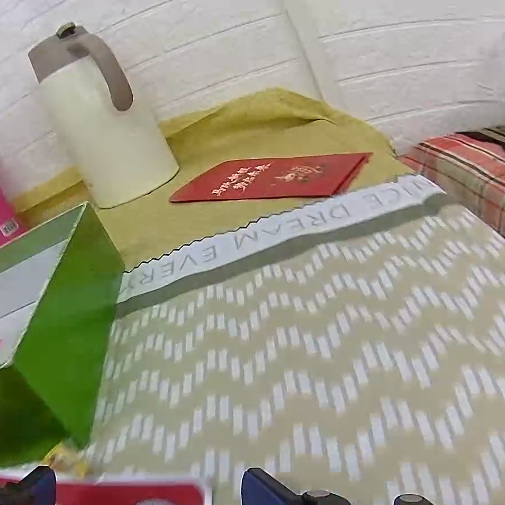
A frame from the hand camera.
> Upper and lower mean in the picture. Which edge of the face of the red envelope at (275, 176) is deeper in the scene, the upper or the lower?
upper
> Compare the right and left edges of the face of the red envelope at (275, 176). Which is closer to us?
right
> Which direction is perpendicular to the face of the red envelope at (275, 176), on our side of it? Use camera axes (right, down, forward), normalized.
[-0.32, -0.83, -0.46]
